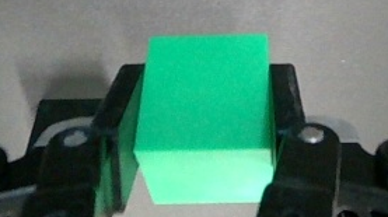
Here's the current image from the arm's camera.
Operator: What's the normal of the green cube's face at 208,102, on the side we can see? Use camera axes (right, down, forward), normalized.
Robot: [-0.08, -0.51, -0.86]
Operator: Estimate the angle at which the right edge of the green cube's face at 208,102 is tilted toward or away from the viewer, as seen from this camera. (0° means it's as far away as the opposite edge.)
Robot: 4 degrees toward.
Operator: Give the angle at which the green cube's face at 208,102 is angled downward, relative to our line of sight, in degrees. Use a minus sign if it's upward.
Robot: -31
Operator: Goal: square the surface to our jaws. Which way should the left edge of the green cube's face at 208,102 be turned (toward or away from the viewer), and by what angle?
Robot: 0 degrees.
